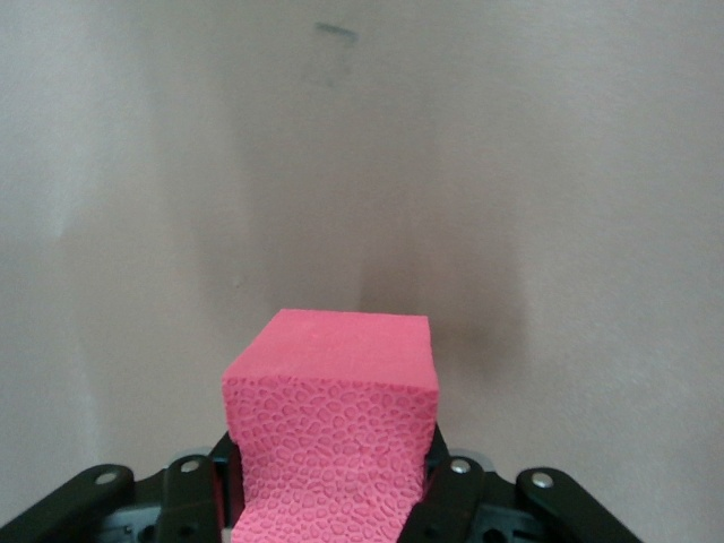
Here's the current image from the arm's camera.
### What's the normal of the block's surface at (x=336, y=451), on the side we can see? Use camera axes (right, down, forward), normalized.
[-0.08, 0.15, -0.98]

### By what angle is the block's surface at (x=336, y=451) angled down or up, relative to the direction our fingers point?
down by 4 degrees

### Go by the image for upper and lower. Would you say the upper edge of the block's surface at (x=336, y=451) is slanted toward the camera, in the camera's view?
yes

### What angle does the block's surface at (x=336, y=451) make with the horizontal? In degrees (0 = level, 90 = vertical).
14 degrees

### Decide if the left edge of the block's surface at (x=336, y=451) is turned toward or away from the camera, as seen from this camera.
away

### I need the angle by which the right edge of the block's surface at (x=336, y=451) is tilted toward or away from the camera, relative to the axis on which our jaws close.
toward by 4 degrees

